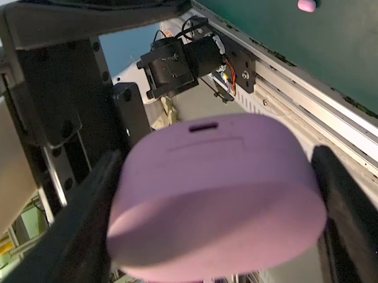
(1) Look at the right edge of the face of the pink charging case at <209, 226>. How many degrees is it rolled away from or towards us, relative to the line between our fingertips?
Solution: 5 degrees away.
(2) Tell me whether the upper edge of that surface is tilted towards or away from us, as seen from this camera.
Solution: Towards.
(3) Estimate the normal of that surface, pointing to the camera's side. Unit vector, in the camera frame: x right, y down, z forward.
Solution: x=0.04, y=0.75, z=-0.67
